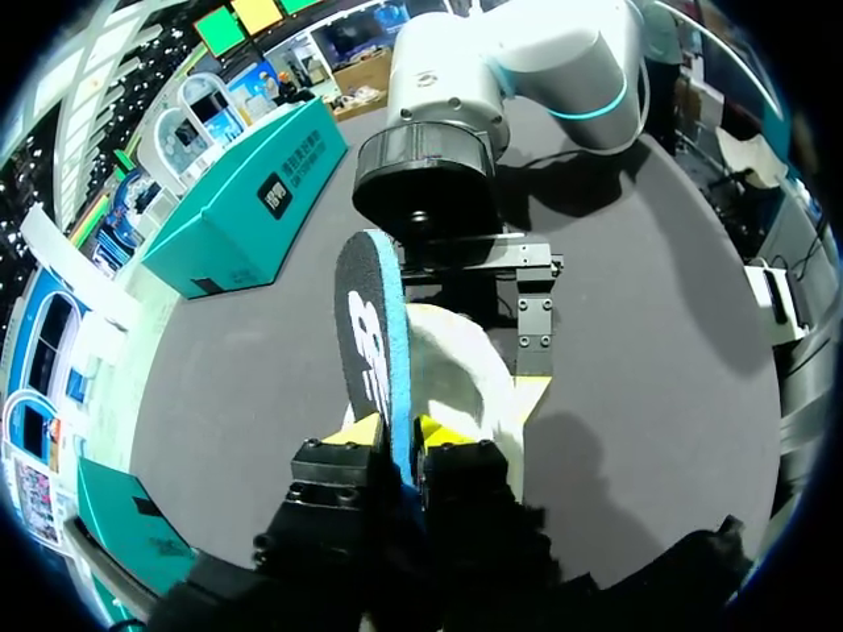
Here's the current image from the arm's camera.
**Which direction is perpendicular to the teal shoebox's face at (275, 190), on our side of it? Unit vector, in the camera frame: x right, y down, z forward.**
[0.95, -0.02, -0.31]

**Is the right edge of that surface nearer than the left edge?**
no

